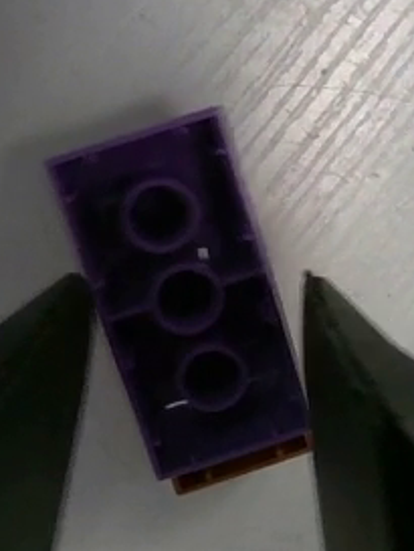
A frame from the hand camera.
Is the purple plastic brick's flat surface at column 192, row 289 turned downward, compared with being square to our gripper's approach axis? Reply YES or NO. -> NO
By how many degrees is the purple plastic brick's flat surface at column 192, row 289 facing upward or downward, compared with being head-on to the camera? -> 14° down
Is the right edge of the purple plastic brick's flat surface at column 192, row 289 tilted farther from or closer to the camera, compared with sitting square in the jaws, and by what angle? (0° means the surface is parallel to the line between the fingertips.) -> 7° farther
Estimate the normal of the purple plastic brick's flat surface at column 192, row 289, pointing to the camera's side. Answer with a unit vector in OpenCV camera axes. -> (0.09, 0.23, -0.97)
